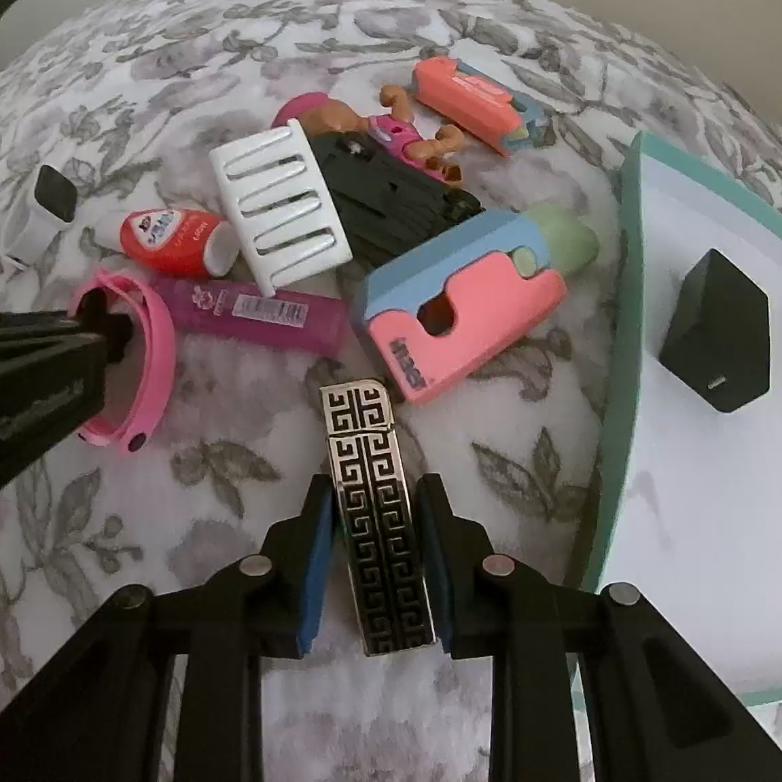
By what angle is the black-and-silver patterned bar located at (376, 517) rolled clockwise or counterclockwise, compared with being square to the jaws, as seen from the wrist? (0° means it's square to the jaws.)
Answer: 13 degrees counterclockwise.
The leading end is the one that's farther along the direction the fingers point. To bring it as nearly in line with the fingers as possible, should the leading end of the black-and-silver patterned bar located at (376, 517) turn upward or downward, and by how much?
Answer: Turn it 57 degrees downward.
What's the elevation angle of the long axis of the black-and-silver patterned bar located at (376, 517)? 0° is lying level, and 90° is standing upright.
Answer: 1 degree.
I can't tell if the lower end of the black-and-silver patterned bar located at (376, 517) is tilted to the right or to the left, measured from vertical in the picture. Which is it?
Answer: To the right.
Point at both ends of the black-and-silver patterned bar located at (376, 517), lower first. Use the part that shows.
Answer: (404, 651) and (349, 382)
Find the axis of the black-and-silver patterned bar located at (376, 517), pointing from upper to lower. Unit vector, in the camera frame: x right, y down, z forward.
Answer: [0.21, 0.94, -0.27]
